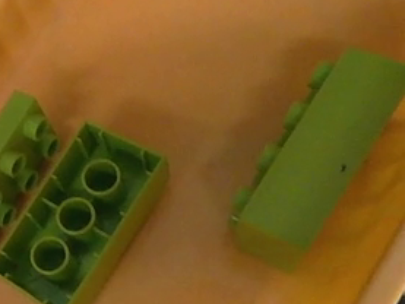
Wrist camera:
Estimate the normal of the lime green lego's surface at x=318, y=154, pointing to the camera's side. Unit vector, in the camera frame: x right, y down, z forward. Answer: [0.01, -0.37, -0.93]
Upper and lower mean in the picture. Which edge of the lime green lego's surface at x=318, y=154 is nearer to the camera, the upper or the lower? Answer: lower
